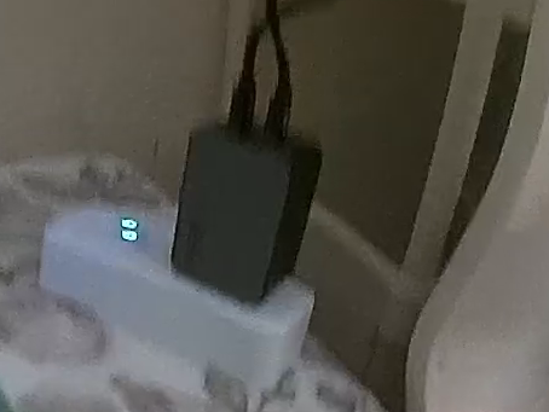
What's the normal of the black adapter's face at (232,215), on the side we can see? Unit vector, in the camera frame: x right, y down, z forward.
[-0.32, 0.28, -0.90]

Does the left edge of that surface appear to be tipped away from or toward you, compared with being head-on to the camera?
away

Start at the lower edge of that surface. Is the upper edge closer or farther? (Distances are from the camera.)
closer

